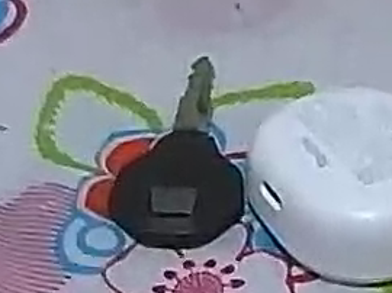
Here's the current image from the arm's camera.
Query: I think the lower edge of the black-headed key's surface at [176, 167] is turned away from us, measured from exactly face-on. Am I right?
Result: No
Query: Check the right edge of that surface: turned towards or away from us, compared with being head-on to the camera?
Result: Towards
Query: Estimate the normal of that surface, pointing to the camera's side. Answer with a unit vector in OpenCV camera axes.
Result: x=-0.08, y=-0.80, z=-0.59
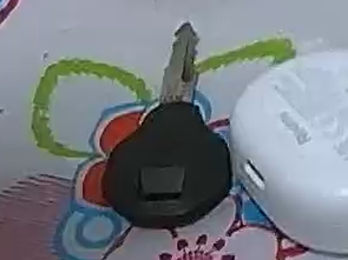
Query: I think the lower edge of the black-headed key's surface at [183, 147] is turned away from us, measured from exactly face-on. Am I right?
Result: No
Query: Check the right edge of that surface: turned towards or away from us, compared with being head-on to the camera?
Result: Towards
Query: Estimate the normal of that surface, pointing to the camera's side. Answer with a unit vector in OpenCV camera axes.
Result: x=-0.22, y=-0.71, z=-0.67
